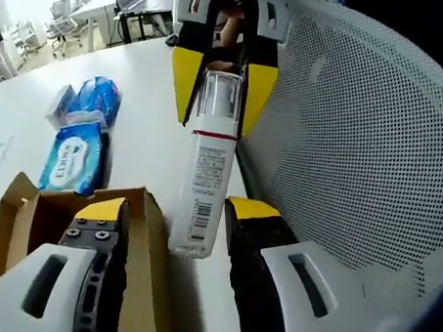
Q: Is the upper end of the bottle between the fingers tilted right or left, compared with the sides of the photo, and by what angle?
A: right by 12 degrees
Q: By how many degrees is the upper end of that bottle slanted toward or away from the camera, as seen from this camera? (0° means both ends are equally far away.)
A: toward the camera by 2 degrees
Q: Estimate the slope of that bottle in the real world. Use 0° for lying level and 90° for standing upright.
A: 33 degrees
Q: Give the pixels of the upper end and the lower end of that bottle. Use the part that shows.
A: (226, 72) and (188, 256)
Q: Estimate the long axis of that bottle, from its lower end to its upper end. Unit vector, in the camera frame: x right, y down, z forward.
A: x=0.18, y=-0.98, z=-0.01
